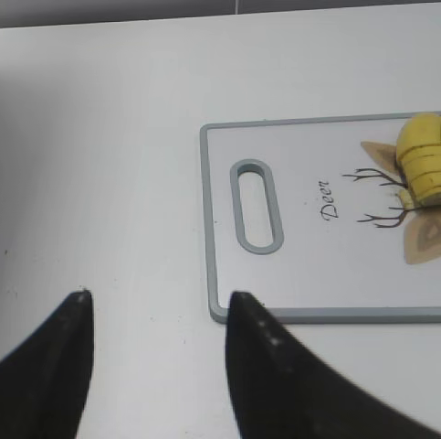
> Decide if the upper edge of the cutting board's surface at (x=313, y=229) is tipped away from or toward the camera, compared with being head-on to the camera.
Away
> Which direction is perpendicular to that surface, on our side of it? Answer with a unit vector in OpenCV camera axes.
x=0.03, y=-0.61, z=-0.79
